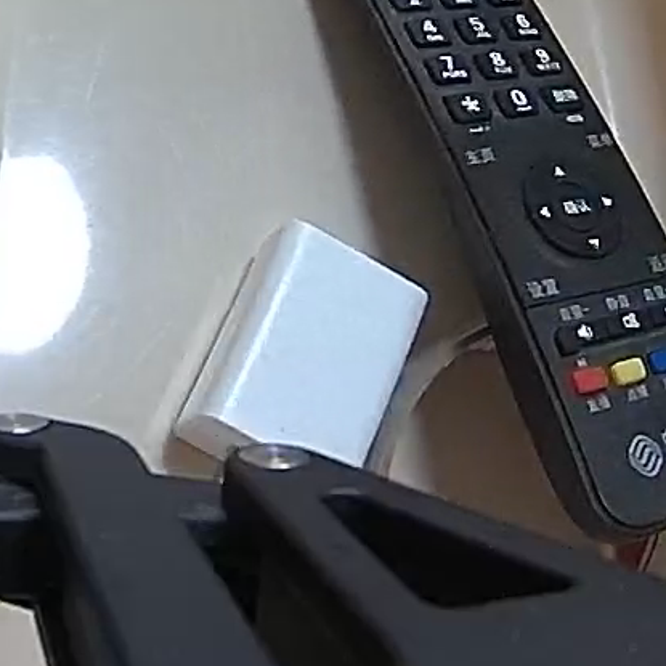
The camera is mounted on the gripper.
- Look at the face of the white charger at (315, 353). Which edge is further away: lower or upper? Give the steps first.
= Normal (right, down, forward): (0.42, -0.27, -0.87)
Result: upper
